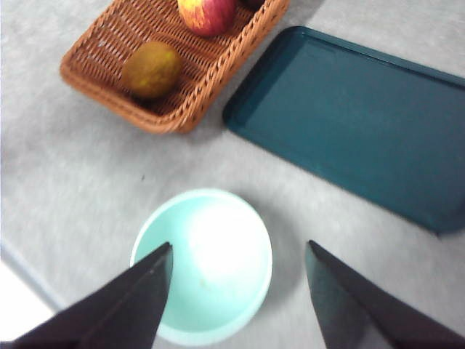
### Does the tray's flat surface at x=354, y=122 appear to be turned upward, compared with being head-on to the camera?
Yes.

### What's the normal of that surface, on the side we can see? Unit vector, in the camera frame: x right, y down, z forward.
[-0.22, -0.39, -0.89]

